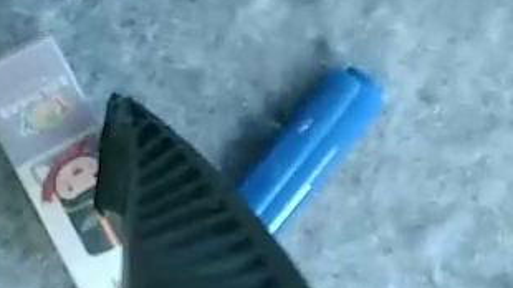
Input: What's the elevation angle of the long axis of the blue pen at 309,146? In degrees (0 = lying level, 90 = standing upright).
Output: 1°.
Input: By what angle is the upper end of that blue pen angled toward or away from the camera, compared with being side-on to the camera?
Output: 5° away.
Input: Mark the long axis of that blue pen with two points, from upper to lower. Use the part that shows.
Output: 370,76 and 250,215
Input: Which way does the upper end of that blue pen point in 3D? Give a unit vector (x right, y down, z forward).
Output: x=0.65, y=-0.76, z=0.04
